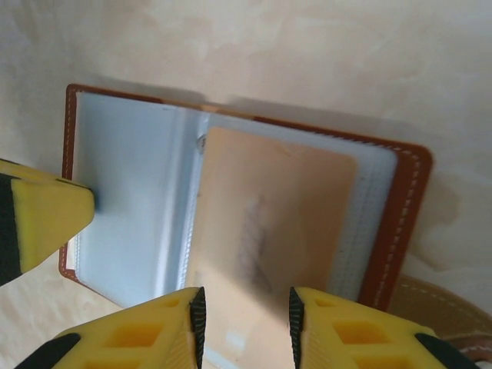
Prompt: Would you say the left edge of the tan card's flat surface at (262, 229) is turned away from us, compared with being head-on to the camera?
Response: yes

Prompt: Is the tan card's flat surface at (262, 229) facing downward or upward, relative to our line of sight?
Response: down

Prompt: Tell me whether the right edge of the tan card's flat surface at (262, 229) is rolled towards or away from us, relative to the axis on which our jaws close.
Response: towards

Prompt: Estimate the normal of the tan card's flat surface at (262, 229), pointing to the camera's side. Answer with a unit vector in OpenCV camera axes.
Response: (-0.45, 0.08, -0.89)

